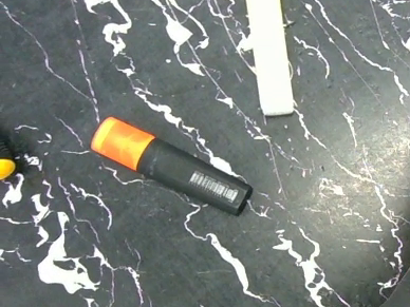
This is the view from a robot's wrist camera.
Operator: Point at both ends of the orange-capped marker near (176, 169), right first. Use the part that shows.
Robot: (246, 203) and (95, 131)
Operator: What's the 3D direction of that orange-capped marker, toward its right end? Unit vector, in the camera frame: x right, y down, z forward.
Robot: (0.84, 0.43, -0.32)
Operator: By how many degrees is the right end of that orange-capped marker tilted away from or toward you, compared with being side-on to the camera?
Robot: Toward me by 21 degrees
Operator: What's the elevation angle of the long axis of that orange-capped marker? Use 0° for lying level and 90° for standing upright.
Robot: 2 degrees
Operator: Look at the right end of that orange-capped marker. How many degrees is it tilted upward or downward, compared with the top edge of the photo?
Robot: Downward by 26 degrees
